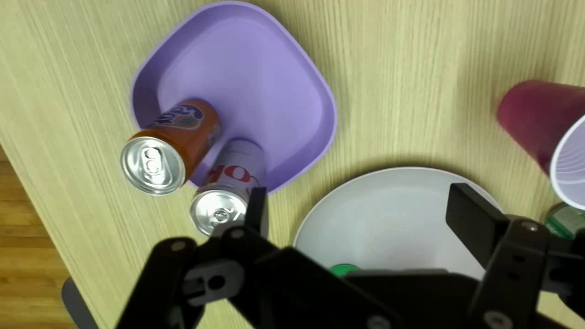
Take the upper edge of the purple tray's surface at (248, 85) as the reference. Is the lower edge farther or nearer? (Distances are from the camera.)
farther

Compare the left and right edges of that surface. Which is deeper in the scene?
left

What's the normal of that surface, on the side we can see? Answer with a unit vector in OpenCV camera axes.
[-0.08, 0.45, -0.89]

